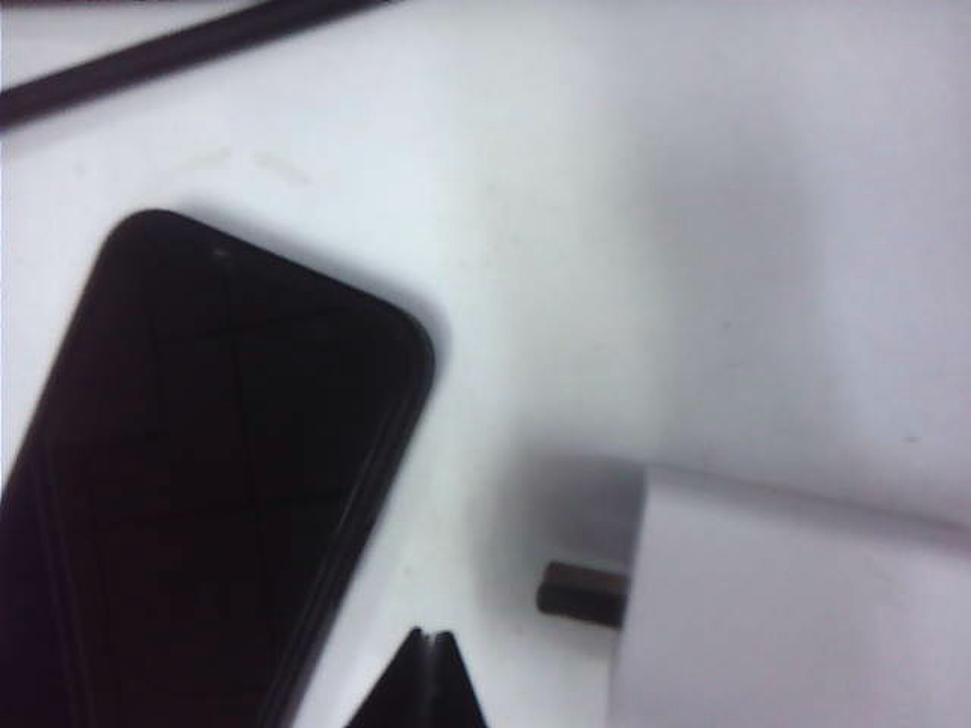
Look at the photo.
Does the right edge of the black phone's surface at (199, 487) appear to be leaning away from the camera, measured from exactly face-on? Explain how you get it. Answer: Normal (right, down, forward): [-0.20, -0.04, -0.98]
Result: no
